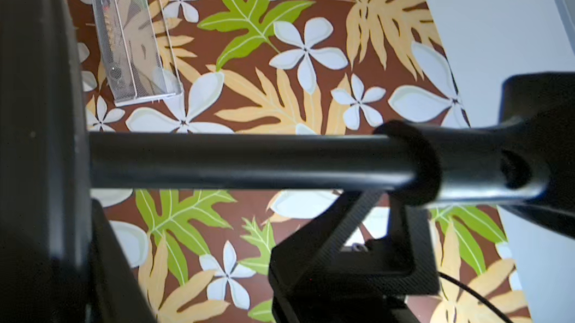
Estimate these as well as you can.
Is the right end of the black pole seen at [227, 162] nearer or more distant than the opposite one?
more distant

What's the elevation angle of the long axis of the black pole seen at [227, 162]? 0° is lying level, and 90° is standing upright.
76 deg

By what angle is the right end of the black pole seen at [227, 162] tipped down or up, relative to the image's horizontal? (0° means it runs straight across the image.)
1 deg down

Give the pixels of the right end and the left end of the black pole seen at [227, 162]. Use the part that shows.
[417, 166] and [89, 158]

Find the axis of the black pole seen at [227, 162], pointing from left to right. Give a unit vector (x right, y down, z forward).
x=0.79, y=-0.06, z=0.61

